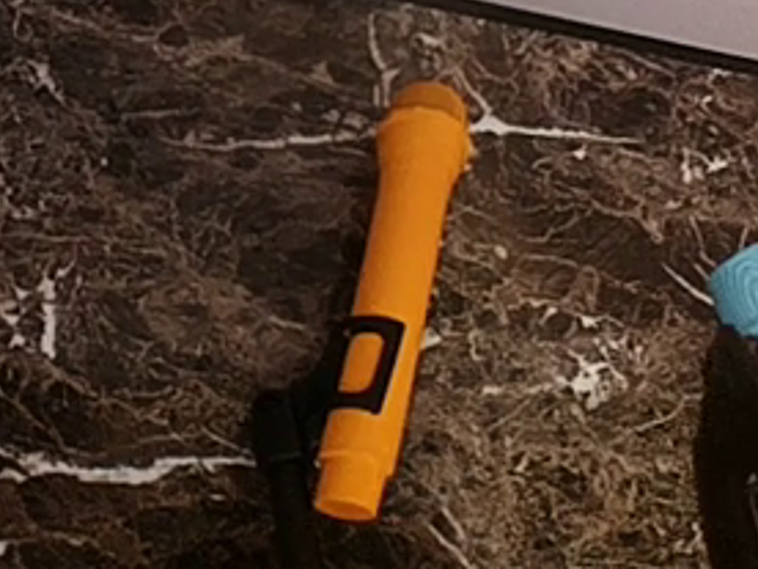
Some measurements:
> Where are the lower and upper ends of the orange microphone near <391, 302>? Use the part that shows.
<348, 521> and <428, 83>
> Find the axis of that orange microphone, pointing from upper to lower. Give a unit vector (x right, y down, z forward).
(-0.15, 0.83, -0.53)
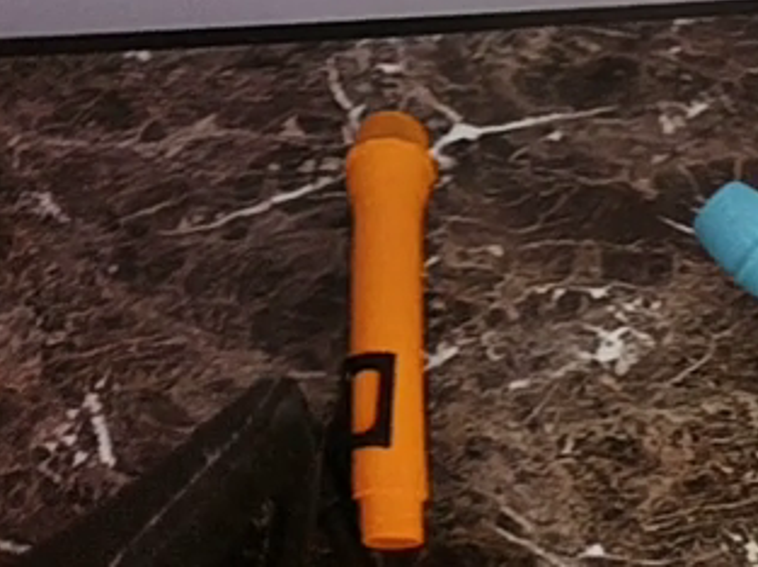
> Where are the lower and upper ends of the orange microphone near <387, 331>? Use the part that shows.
<393, 549> and <392, 113>
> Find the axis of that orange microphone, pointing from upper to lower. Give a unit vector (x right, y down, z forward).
(-0.03, 0.86, -0.51)
